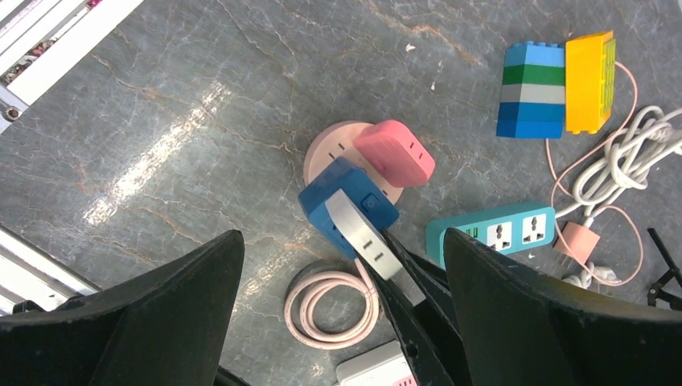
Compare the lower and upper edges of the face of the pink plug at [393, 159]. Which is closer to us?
the upper edge

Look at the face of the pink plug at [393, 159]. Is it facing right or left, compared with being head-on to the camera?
left

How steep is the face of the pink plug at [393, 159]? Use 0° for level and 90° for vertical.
66 degrees

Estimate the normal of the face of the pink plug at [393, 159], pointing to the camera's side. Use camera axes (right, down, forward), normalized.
(-0.55, 0.72, -0.42)

